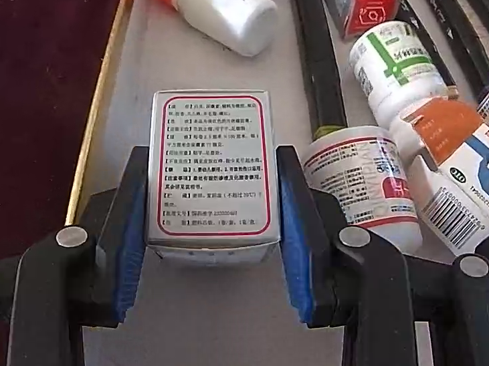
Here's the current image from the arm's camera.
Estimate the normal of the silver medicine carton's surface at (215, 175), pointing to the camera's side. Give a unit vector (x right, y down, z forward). [0.06, -0.38, -0.92]
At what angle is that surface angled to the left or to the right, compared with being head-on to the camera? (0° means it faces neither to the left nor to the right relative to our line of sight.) 0°
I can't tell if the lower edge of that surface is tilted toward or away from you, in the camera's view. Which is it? toward me
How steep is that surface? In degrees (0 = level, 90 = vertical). 2°
